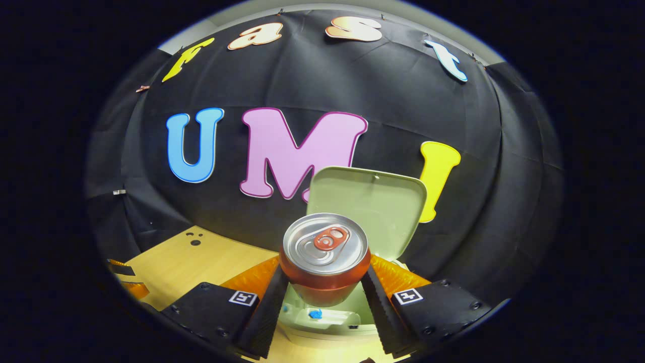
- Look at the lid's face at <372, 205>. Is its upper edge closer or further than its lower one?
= closer
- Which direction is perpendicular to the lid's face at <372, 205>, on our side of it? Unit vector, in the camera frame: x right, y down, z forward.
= (-0.14, 0.22, -0.96)
